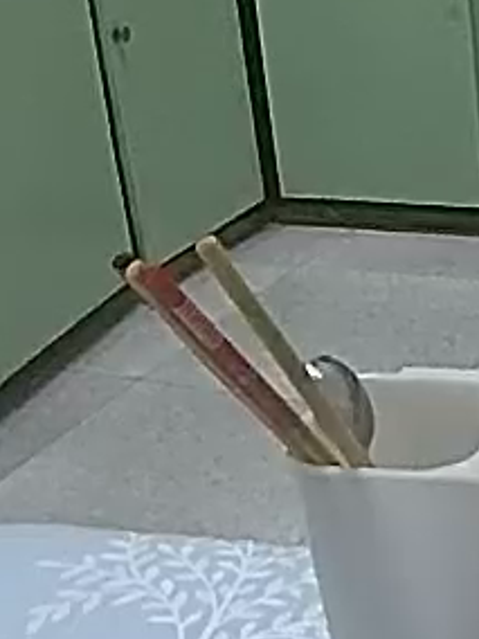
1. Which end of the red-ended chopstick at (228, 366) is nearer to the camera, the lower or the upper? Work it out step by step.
Ends: lower (325, 470); upper (133, 260)
Axis, upper to lower (right, down, forward): [0.58, 0.65, 0.49]
Result: The upper end.
